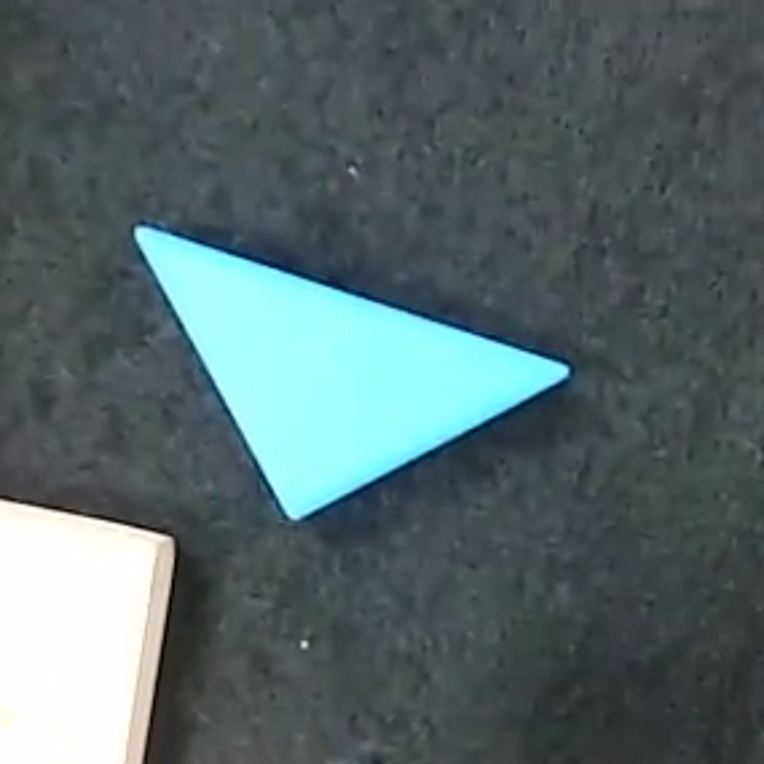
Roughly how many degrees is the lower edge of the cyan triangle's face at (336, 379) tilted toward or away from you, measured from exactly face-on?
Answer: Toward by 3°.
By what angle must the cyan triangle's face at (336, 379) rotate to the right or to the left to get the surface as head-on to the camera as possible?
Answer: Turn it right by 7°.
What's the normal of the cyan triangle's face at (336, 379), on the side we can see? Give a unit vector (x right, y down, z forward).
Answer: x=-0.09, y=-0.04, z=-1.00
